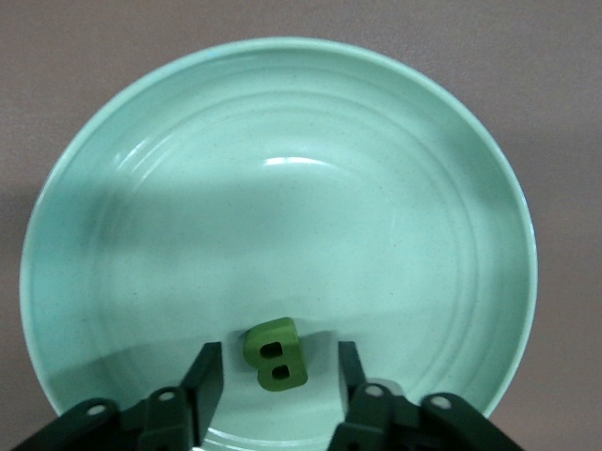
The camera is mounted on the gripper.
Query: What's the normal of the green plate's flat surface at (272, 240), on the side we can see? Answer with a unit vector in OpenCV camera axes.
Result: (0.08, 0.19, -0.98)
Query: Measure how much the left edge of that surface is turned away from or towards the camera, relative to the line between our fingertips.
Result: 4 degrees towards
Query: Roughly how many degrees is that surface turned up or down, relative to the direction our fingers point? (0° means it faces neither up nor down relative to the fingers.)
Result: 5 degrees down
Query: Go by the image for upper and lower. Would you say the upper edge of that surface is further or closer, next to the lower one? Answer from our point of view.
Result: closer
